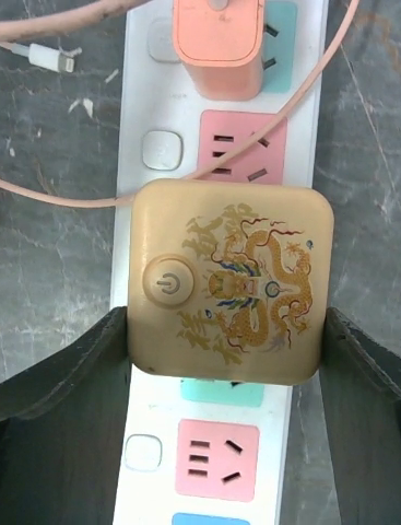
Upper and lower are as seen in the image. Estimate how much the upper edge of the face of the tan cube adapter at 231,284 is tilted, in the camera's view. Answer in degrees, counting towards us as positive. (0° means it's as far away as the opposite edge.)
6

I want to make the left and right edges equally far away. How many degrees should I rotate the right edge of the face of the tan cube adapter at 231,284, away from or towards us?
turn it 1 degree away from us

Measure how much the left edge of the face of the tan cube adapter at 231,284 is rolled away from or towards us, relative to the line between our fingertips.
1 degree away from us

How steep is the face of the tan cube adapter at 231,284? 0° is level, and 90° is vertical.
3 degrees

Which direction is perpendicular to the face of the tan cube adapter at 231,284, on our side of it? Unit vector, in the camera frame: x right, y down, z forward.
(-0.08, 0.06, -0.99)

